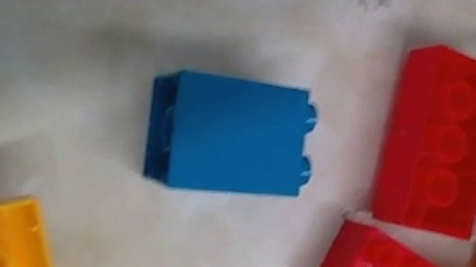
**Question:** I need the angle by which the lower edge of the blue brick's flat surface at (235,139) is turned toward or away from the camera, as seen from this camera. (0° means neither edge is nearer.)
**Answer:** 3 degrees away from the camera

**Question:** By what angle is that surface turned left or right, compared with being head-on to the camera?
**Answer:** 19 degrees right

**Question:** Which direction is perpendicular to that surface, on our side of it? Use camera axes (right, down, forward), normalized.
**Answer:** [0.33, 0.03, -0.94]

